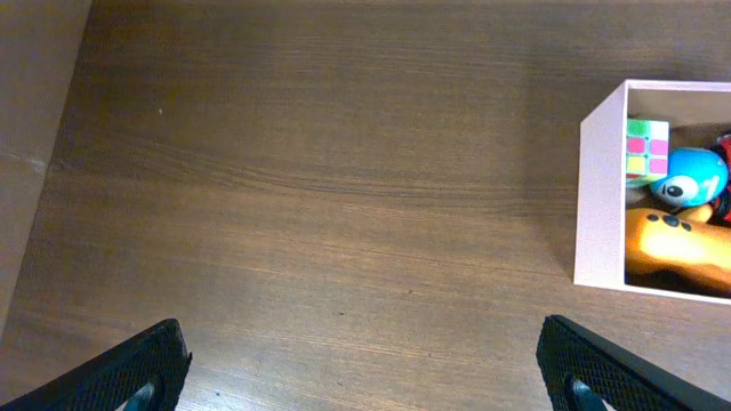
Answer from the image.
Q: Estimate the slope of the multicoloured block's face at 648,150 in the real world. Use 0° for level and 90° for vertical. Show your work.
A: Normal (right, down, forward): x=-0.14, y=-0.16, z=-0.98
Up: x=-0.16, y=-0.18, z=-0.97
Result: 2°
